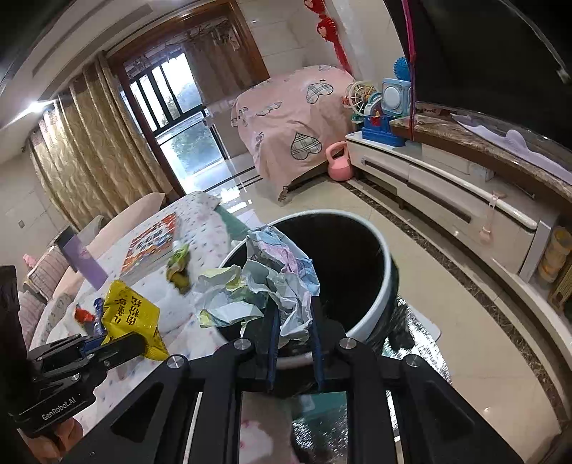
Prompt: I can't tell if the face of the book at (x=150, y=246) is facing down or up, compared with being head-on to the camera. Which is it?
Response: Up.

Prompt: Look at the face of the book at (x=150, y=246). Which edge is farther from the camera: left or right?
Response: Left.

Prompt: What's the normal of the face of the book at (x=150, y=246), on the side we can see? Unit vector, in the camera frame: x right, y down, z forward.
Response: [-0.30, -0.75, -0.58]

